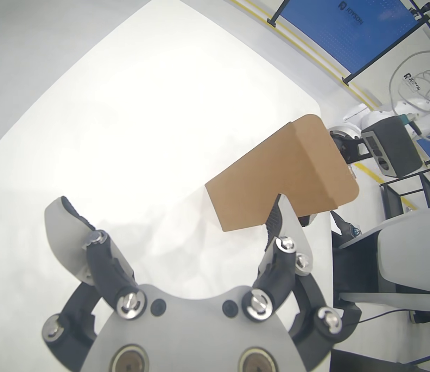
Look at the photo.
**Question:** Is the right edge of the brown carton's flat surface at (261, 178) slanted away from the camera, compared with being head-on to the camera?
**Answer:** No

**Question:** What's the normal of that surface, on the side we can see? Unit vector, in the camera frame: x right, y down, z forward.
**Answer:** [-0.73, 0.26, -0.63]

